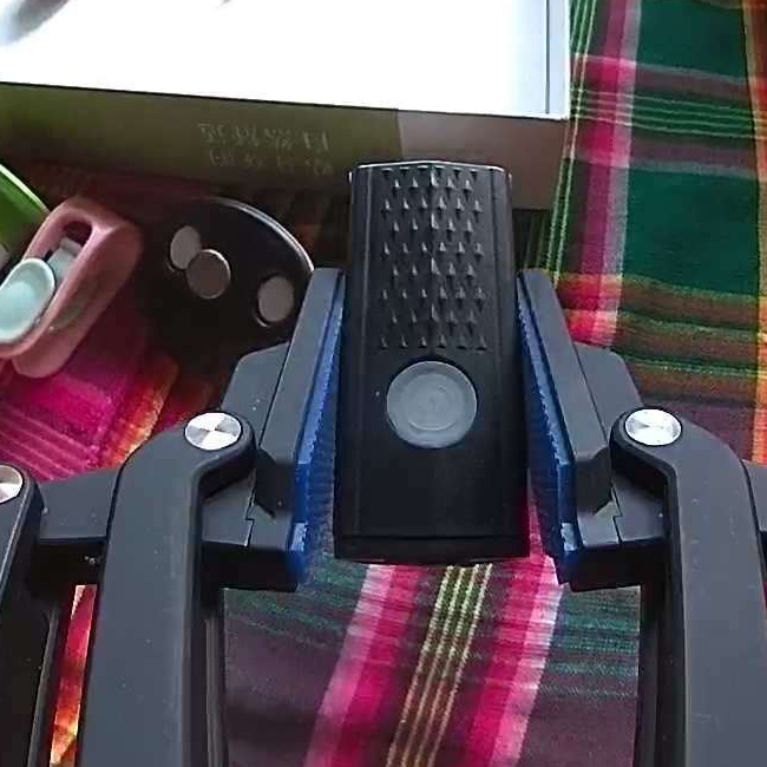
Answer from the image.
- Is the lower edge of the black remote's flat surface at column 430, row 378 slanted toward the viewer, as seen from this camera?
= Yes.
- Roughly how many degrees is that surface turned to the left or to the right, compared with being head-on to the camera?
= 1° left.
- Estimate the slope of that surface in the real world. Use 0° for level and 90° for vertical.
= 6°.
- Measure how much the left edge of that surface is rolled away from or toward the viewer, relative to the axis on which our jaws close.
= 2° away.
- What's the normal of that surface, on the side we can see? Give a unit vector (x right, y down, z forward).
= x=-0.07, y=-0.24, z=-0.97
